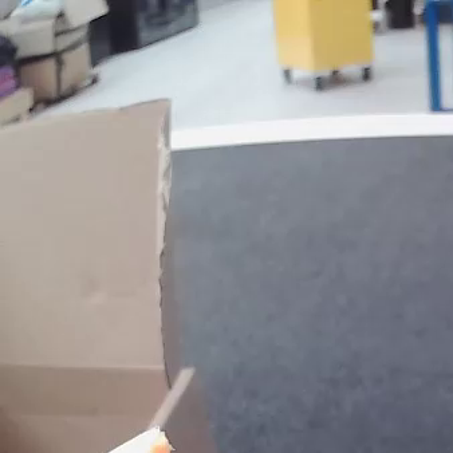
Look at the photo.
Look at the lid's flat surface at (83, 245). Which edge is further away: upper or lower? Lower.
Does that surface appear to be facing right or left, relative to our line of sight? Left.
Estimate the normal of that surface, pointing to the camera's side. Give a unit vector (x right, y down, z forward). (-0.37, 0.25, -0.89)
